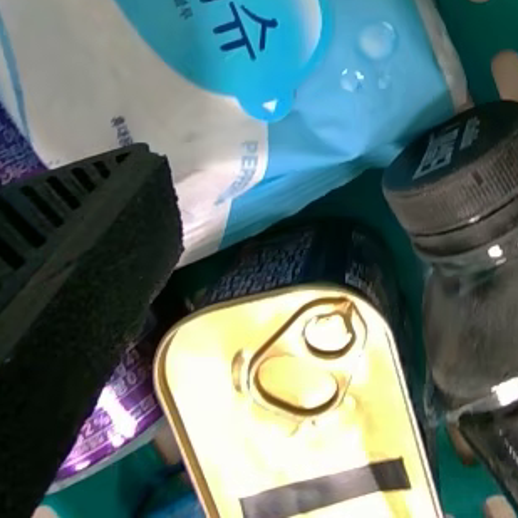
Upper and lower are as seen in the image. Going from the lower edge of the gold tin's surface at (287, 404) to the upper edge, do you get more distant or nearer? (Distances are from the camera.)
Nearer.
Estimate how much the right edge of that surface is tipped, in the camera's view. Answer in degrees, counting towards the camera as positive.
9
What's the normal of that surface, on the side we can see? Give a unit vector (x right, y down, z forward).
(-0.18, 0.45, -0.87)
